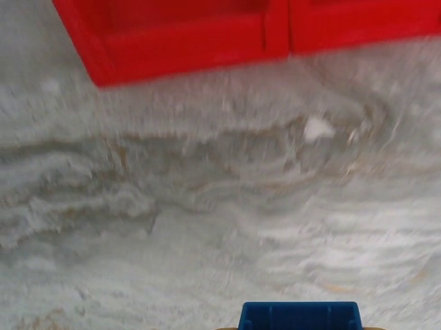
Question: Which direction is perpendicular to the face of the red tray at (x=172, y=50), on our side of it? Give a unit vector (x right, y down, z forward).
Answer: (0.13, 0.56, -0.82)

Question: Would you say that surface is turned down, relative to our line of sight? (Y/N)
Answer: Y

